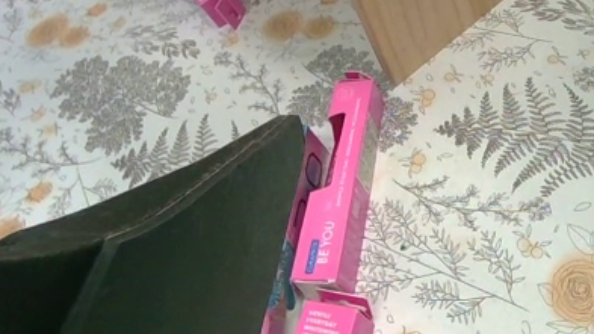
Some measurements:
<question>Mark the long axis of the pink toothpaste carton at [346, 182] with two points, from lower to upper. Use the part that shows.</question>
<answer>[325, 299] and [365, 73]</answer>
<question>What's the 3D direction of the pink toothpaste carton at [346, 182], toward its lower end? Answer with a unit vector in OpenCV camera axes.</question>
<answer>[-0.19, 0.89, -0.42]</answer>
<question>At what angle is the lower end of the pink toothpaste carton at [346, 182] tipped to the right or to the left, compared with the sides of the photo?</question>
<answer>10° left</answer>
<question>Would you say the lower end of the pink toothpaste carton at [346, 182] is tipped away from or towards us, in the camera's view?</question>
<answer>towards</answer>
